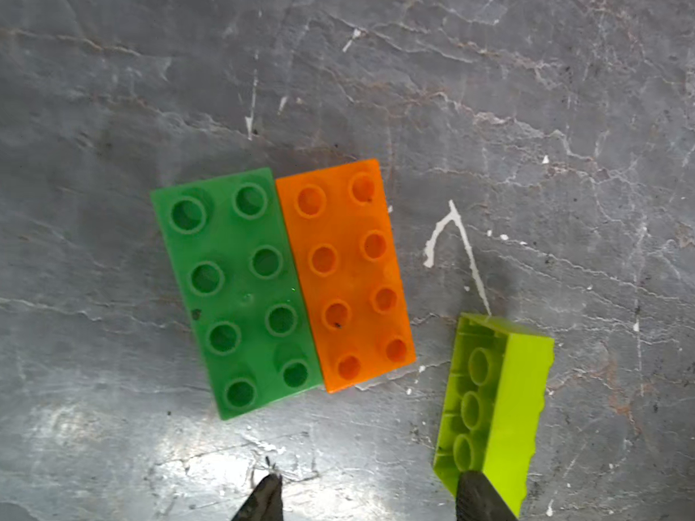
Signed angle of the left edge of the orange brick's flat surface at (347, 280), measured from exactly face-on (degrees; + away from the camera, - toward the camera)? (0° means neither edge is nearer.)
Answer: -14
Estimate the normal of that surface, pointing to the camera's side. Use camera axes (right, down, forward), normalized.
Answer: [0.24, 0.06, -0.97]
